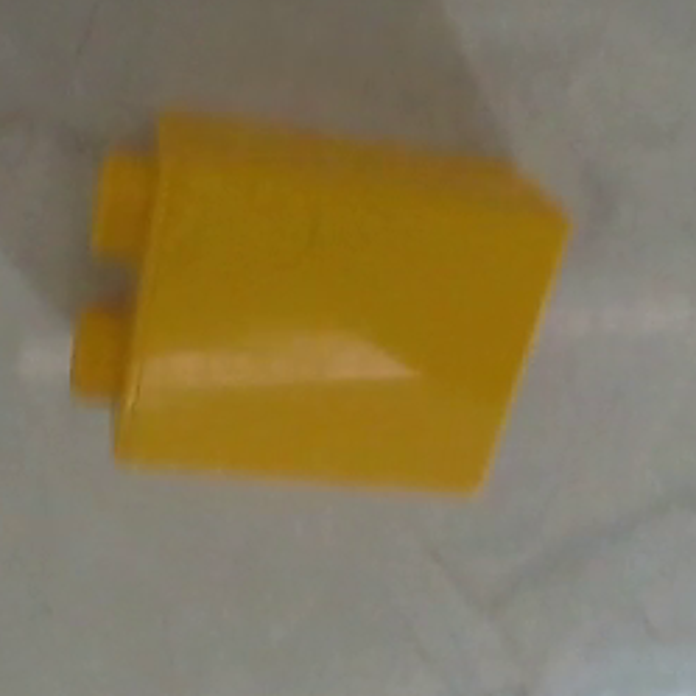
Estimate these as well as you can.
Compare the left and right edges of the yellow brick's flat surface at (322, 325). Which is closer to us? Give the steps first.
Normal (right, down, forward): x=0.19, y=0.48, z=-0.86
Result: left

